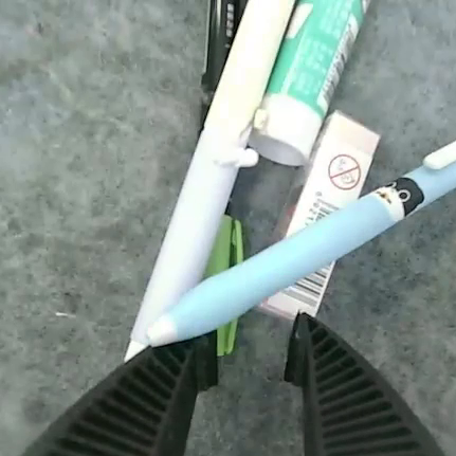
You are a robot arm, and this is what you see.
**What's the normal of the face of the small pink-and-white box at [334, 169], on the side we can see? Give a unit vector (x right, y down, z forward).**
x=0.14, y=-0.14, z=-0.98

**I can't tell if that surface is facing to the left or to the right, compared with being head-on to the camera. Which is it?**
Right.

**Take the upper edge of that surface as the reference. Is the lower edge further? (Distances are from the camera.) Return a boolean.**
False

